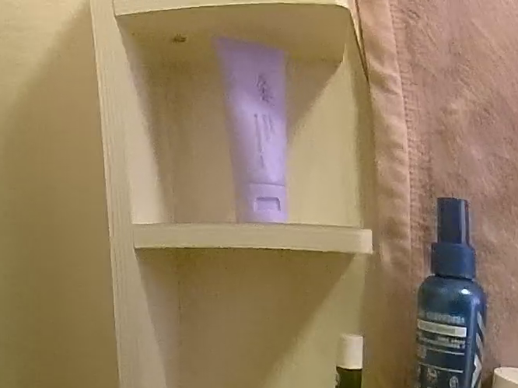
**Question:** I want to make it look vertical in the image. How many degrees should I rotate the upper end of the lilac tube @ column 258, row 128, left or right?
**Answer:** Turn it right by 2 deg.

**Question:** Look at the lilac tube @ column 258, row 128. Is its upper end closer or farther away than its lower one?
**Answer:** Farther away.

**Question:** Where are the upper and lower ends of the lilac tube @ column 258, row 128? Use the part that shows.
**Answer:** column 252, row 37 and column 260, row 221

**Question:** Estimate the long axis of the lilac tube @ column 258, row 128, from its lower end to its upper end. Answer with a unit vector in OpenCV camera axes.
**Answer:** (0.02, -0.98, 0.20)

